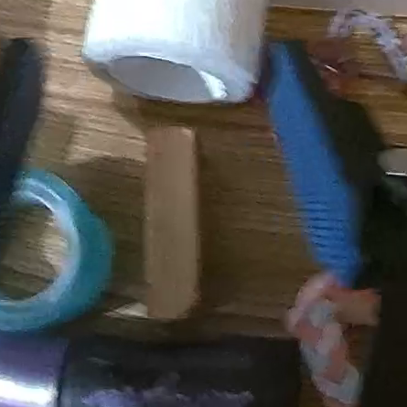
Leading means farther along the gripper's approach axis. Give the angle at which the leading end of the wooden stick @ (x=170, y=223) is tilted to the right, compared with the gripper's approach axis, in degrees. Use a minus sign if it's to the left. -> 1
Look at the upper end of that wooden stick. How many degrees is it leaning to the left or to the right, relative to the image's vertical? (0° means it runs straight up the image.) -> To the right by 1 deg
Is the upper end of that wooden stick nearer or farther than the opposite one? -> Farther
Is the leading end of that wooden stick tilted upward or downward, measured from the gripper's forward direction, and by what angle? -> Upward by 35 deg
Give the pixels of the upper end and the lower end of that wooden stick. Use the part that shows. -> (x=171, y=125) and (x=169, y=320)
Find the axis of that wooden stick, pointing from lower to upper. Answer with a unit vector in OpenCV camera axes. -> (-0.02, -0.98, 0.19)
